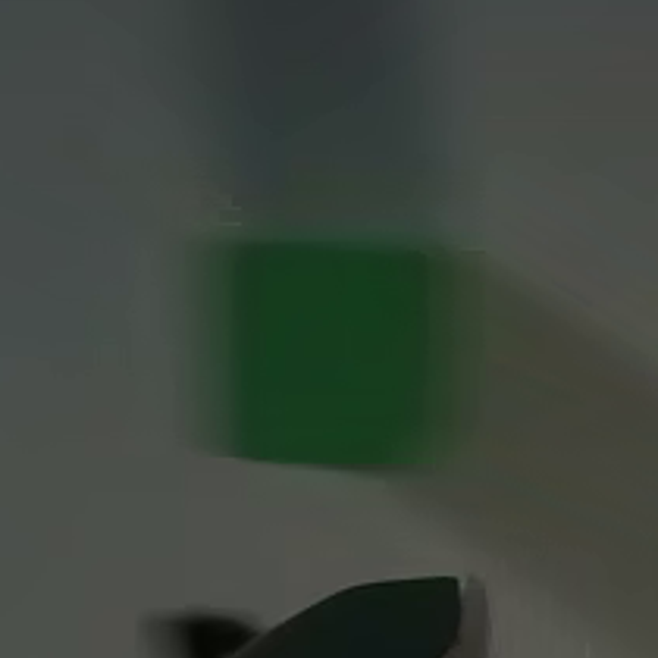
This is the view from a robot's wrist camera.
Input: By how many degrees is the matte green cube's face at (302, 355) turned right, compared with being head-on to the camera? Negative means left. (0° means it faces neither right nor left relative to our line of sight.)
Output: -12
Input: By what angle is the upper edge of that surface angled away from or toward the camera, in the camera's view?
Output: Toward by 4 degrees
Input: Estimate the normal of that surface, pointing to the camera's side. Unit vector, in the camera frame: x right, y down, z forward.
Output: [-0.18, 0.04, -0.98]
